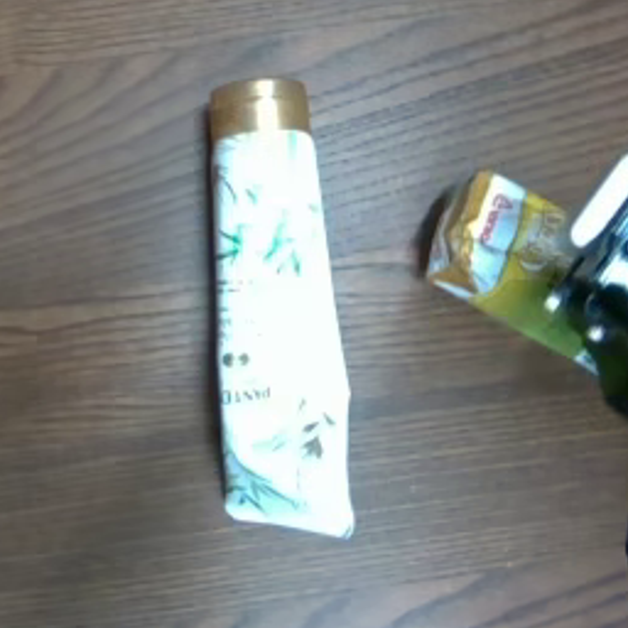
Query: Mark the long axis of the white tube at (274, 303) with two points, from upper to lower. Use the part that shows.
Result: (252, 81) and (298, 538)
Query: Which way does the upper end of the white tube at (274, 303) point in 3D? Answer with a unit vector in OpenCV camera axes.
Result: [-0.10, -1.00, 0.01]
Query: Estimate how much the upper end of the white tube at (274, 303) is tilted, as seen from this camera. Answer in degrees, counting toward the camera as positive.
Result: -2
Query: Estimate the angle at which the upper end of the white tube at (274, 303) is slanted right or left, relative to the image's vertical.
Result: 6 deg left
